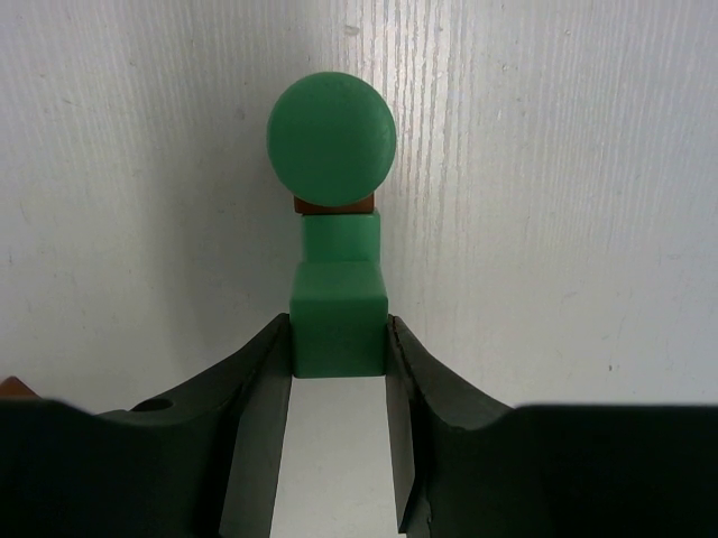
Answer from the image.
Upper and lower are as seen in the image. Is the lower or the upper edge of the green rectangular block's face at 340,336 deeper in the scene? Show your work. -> Normal (right, down, forward): (0.09, 0.32, -0.94)
Result: lower
